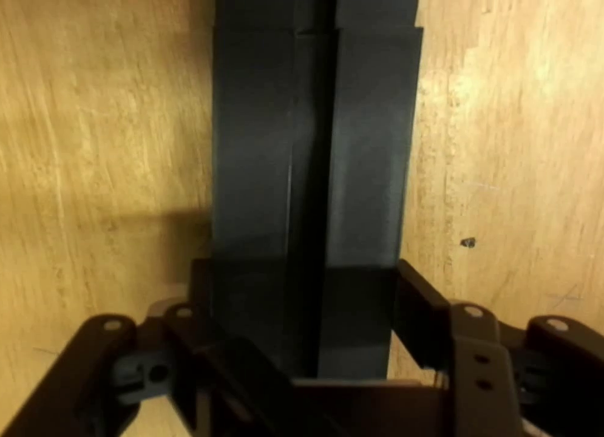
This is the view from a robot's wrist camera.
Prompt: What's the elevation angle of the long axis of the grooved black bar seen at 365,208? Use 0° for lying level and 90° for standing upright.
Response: 2°

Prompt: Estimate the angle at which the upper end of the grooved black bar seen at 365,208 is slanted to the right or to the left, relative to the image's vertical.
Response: 5° right

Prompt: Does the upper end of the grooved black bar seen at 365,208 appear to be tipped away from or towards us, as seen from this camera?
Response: towards

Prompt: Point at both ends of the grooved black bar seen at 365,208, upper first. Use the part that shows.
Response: 381,26 and 350,382

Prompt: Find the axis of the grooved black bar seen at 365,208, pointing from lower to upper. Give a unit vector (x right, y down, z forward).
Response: [0.05, -0.97, -0.24]

